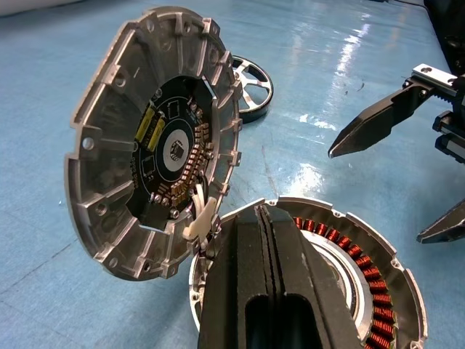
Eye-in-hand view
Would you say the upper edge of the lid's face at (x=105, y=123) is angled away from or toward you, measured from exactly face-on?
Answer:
Toward me.
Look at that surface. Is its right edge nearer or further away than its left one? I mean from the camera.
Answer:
Further away.
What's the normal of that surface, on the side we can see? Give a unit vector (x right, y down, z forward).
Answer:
(0.92, 0.24, -0.30)
